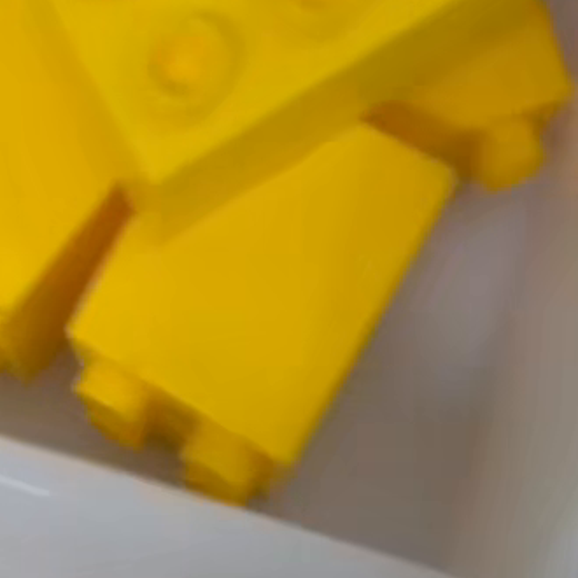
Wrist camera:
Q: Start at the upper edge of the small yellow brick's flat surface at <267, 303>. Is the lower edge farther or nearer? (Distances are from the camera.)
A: nearer
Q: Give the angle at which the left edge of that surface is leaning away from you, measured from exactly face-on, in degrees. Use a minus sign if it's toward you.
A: -6
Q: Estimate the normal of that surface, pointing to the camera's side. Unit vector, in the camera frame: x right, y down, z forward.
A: [0.12, -0.28, -0.95]
